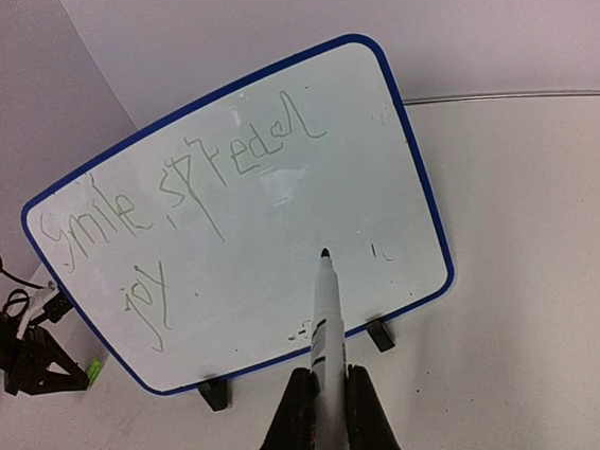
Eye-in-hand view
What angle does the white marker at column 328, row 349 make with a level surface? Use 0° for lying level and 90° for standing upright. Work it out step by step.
Ends: upper column 327, row 249; lower column 330, row 449
Axis, lower to upper (right, down, forward): (0.06, -0.53, 0.85)
Up: (-0.36, -0.65, -0.67)
Result: 14 deg
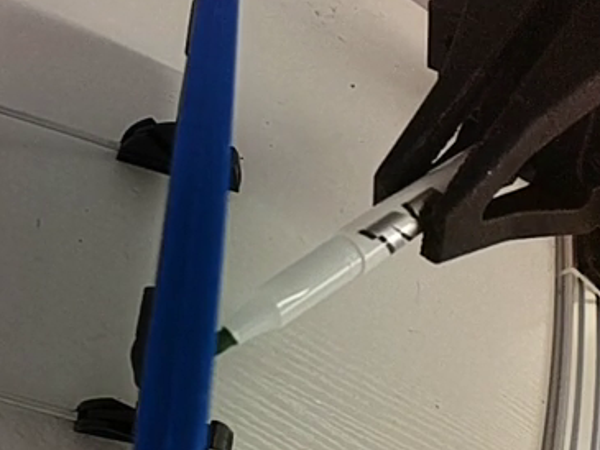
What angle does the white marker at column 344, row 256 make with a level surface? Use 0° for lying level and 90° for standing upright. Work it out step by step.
Ends: left column 216, row 349; right column 469, row 159
Axis, right to left (right, down, forward): (-0.72, 0.49, -0.49)
Up: (0.48, -0.48, -0.73)
Result: 13 deg
